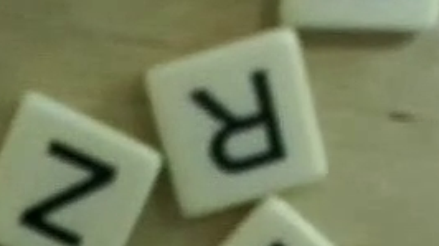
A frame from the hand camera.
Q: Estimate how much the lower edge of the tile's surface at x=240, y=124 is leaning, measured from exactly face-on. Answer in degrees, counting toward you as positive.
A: -8
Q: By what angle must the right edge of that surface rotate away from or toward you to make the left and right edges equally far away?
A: turn it 5° toward me
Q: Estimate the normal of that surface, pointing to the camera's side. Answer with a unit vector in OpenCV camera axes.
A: x=0.08, y=0.13, z=-0.99
